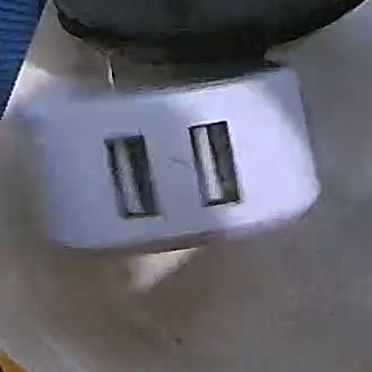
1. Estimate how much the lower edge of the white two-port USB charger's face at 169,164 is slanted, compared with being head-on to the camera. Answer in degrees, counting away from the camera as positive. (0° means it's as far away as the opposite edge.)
6
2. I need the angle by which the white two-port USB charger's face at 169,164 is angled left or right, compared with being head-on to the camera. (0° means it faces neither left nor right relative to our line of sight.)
6 degrees right
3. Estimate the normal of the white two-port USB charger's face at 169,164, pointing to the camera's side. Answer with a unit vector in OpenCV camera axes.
(0.12, 0.13, -0.98)
